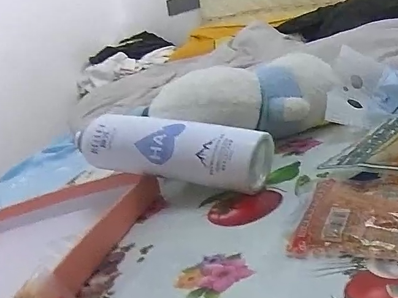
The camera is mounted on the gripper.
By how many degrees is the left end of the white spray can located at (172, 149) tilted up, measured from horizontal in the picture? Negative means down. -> 10
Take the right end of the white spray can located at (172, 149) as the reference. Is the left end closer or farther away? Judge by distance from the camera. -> farther away
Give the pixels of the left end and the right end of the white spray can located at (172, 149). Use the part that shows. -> (76, 136) and (270, 169)
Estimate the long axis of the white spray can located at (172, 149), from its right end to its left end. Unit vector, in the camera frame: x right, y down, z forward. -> (-0.85, -0.19, 0.49)
